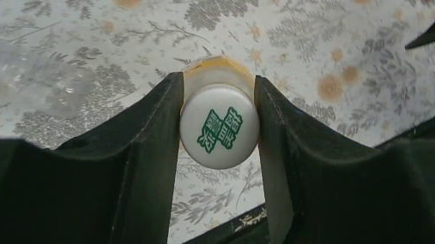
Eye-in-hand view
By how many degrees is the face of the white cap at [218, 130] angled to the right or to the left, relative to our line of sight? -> 0°
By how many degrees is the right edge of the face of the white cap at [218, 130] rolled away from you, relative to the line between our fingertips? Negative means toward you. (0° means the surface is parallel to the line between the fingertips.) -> 1
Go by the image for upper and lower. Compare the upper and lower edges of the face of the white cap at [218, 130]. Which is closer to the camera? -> upper
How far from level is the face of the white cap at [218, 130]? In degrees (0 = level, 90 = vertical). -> 15°
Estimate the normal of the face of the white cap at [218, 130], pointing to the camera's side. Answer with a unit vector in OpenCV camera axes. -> (0.00, 0.24, -0.97)
